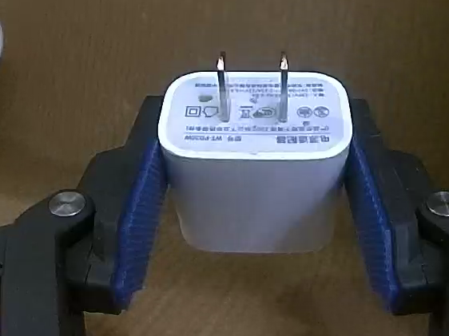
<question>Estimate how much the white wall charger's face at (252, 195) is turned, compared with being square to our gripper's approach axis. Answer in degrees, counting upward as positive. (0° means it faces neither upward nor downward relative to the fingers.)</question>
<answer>-17</answer>
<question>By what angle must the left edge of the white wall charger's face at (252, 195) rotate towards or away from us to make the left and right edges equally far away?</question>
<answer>turn it towards us by 3 deg</answer>
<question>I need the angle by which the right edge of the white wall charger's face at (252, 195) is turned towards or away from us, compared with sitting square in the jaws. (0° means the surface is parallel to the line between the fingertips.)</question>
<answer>towards by 1 deg</answer>
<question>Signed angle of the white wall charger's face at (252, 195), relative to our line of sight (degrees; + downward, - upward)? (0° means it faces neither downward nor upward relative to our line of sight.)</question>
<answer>56</answer>
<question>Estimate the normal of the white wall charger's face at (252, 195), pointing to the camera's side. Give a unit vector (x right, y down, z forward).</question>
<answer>[-0.07, 0.79, -0.61]</answer>
